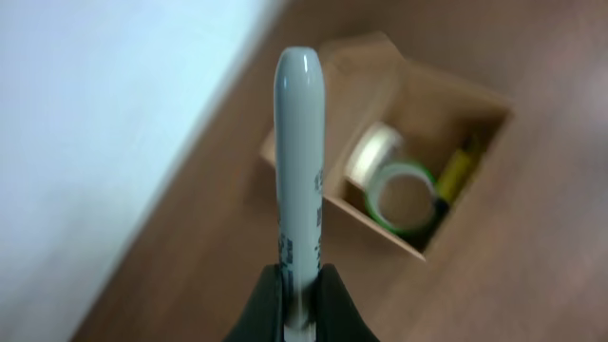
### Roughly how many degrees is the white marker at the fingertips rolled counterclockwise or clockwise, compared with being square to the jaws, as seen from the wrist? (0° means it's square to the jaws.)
0°.

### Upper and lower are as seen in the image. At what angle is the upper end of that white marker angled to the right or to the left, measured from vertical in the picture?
0°.

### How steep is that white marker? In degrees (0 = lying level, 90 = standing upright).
29°.

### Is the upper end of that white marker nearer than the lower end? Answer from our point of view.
Yes.

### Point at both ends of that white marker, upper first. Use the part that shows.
(299, 47) and (300, 341)

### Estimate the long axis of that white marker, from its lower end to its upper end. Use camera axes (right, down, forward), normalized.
x=0.00, y=-0.93, z=-0.36

